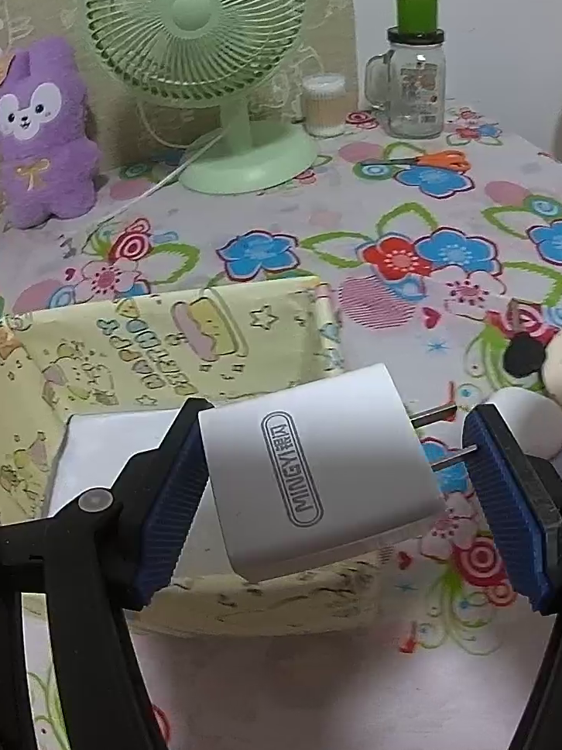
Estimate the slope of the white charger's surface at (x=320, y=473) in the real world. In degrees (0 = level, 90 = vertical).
9°

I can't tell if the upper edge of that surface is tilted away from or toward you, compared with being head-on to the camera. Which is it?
Away from me

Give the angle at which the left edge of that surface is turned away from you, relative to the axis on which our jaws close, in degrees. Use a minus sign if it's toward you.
2

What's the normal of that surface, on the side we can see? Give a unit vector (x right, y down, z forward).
x=-0.12, y=-0.50, z=-0.86

